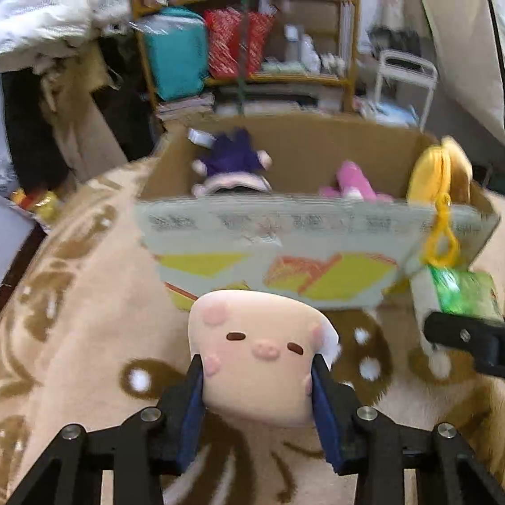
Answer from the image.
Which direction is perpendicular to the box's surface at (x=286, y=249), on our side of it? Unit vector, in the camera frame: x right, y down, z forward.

[0.00, 0.75, -0.66]

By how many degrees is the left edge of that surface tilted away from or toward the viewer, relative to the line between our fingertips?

0°

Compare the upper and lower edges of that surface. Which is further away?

Lower

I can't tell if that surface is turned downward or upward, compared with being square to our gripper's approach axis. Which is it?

Down

